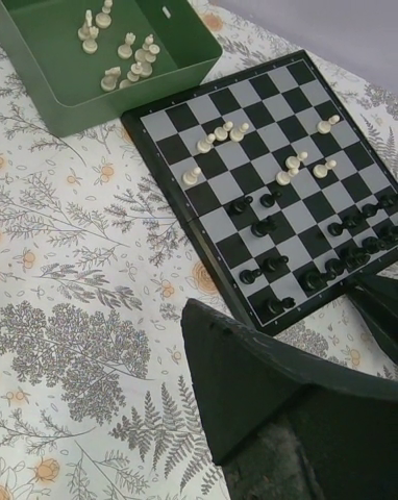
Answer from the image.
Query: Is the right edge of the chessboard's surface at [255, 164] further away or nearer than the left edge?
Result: Further away.
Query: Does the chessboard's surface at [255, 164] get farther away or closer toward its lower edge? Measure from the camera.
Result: Closer.
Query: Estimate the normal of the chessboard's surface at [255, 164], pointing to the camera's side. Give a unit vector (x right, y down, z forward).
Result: (0.44, -0.29, -0.85)
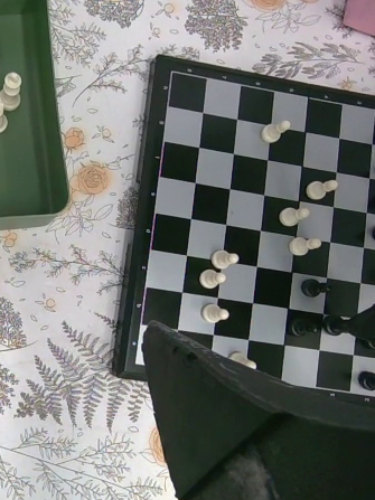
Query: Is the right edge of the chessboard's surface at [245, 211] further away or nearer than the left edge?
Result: Further away.
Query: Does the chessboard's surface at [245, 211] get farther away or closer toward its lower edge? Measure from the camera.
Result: Closer.
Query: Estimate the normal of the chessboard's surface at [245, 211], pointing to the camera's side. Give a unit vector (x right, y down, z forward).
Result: (0.43, -0.11, -0.90)
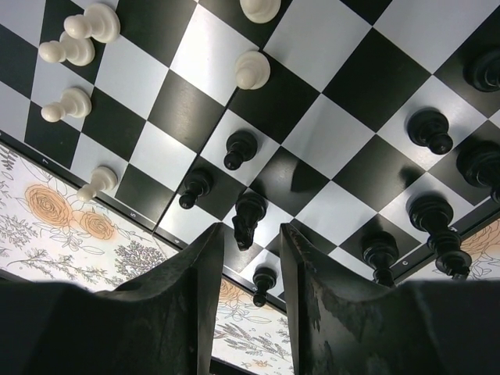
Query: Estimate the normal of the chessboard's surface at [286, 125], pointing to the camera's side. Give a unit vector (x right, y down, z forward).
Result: (-0.21, 0.51, -0.83)
